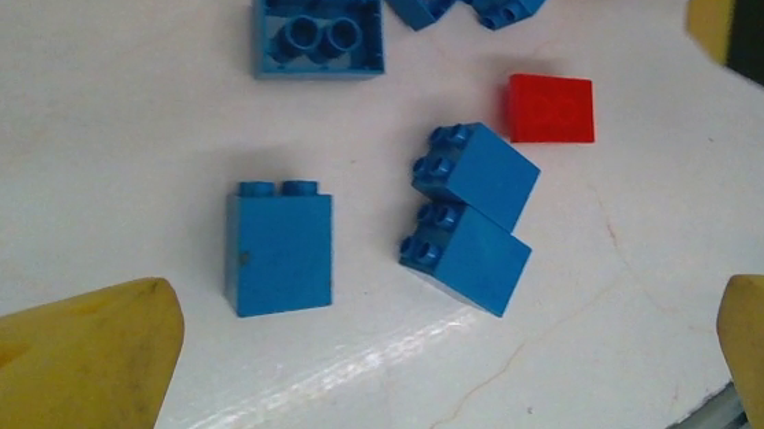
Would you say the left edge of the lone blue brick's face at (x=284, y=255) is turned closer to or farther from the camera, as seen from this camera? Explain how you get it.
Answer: Normal (right, down, forward): (0.39, 0.07, -0.92)
Result: closer
